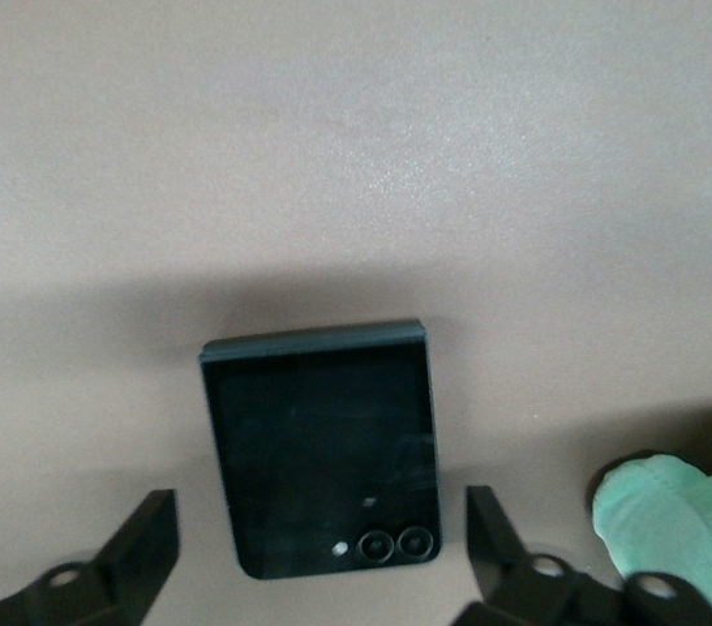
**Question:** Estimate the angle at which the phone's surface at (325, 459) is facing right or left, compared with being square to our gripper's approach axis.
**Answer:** left by 1°

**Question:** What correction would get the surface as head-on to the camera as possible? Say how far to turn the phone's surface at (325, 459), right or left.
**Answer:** turn it right by 4°

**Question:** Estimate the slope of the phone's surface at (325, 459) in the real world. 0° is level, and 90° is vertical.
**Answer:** 0°

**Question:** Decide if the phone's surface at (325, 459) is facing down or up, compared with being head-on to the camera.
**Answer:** down

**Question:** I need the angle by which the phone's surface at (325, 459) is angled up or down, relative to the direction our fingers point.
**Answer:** down by 3°

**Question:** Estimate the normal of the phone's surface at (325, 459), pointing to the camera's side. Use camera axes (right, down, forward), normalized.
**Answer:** x=0.00, y=0.16, z=-0.99

